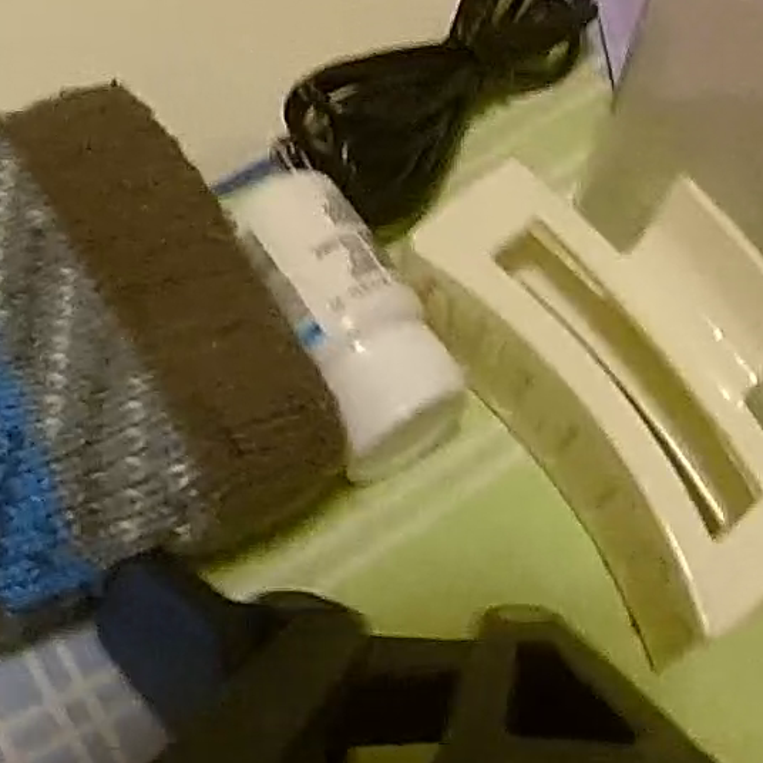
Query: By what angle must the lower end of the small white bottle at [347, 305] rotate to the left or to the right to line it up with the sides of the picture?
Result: Turn it 33° to the left
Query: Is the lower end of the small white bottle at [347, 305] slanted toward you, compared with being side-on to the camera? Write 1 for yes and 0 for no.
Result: 1
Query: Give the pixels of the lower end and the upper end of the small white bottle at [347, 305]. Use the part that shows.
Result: [431, 442] and [256, 171]
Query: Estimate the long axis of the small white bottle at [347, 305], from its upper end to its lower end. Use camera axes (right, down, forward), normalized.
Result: x=0.53, y=0.82, z=-0.22
